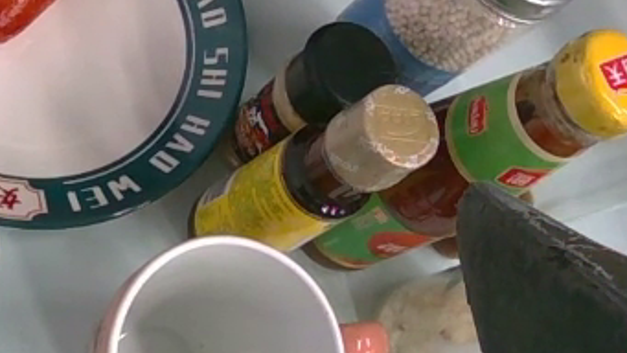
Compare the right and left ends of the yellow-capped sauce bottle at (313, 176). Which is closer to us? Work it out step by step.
Ends: left (193, 237); right (434, 115)
Axis, right to left (right, down, forward): (-0.54, 0.28, 0.79)
Result: Right

